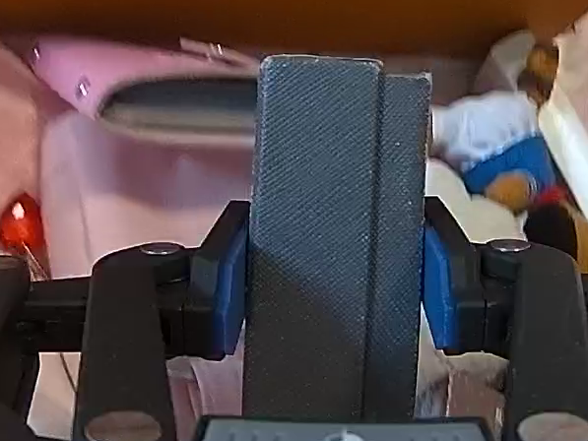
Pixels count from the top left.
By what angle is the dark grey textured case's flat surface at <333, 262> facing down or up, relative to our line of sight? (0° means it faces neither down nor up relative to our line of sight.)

4° down.

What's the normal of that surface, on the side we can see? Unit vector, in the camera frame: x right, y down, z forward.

[-0.01, 0.02, -1.00]

